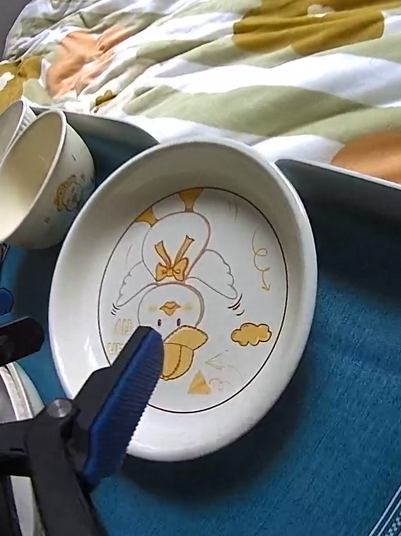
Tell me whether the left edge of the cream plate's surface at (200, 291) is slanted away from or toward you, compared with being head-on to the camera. Away from me
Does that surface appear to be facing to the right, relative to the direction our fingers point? No
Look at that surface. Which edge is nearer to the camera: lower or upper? The lower edge
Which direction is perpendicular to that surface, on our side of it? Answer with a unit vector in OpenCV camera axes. [-0.53, -0.28, -0.80]
